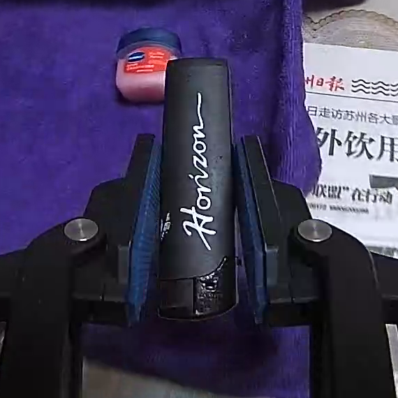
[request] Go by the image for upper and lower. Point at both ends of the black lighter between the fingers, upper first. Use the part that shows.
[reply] 191,58 and 199,318
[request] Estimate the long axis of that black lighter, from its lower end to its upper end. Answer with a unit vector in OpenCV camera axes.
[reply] x=-0.03, y=-0.98, z=0.19
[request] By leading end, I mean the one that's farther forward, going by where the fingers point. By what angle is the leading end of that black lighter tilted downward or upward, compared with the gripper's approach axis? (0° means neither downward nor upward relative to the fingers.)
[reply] up by 43 deg
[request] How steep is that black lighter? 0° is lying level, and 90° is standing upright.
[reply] 9 deg
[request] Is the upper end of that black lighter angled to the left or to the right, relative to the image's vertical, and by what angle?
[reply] left by 2 deg
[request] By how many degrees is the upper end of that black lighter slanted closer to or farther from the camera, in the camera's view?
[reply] farther by 13 deg
